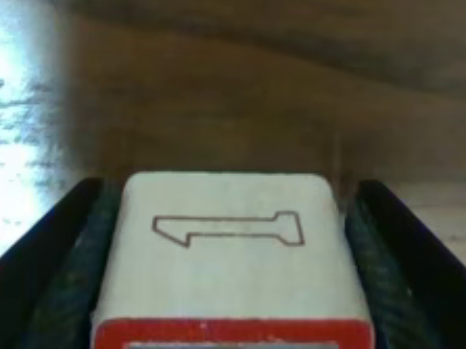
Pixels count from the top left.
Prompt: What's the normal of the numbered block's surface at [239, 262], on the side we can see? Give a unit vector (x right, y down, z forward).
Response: [-0.04, -0.83, -0.56]

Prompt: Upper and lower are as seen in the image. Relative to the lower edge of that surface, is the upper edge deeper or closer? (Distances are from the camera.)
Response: Deeper.

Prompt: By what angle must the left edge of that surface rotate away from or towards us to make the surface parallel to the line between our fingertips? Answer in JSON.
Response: {"turn": "towards", "degrees": 3}

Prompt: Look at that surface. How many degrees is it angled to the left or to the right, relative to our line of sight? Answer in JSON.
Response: {"direction": "left", "degrees": 3}

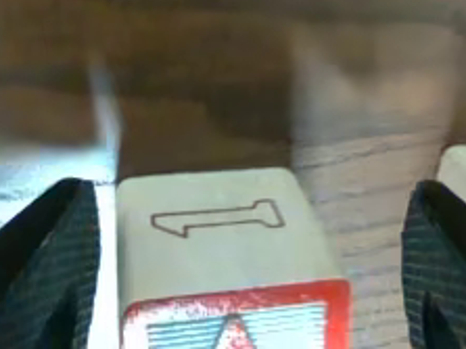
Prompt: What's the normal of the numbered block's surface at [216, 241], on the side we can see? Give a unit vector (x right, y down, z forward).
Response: [0.04, -0.88, -0.48]

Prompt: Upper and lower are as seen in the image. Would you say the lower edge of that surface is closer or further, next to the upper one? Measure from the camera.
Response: Closer.

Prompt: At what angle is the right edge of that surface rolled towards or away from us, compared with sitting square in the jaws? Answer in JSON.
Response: {"direction": "away", "degrees": 2}

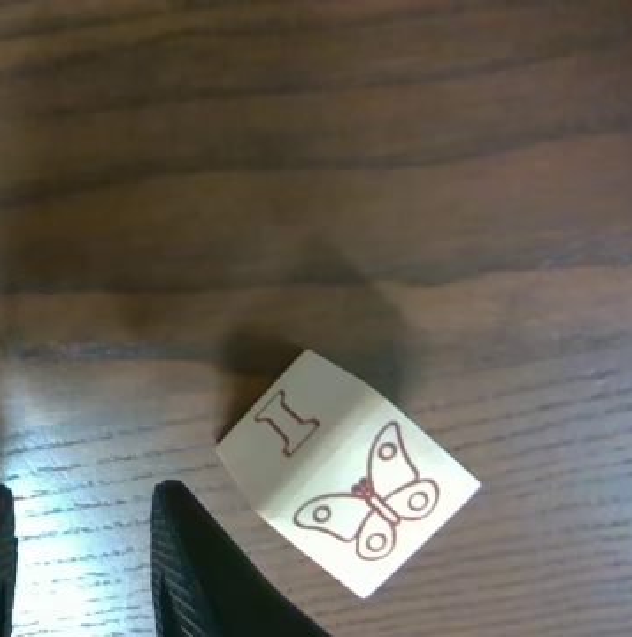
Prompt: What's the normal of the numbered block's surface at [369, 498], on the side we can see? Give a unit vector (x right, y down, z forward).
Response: [0.41, 0.18, -0.89]

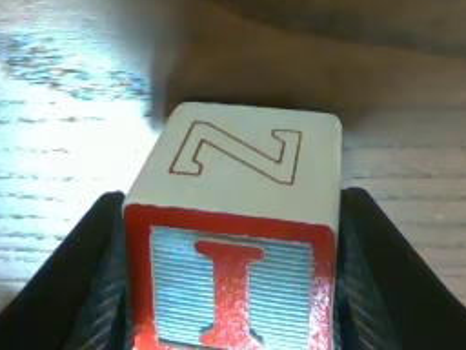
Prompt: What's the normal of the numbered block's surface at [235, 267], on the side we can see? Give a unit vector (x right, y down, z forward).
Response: [-0.09, 0.47, -0.88]

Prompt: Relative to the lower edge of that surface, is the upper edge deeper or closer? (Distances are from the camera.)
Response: Closer.

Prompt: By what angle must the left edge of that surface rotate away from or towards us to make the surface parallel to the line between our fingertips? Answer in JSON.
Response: {"turn": "towards", "degrees": 5}

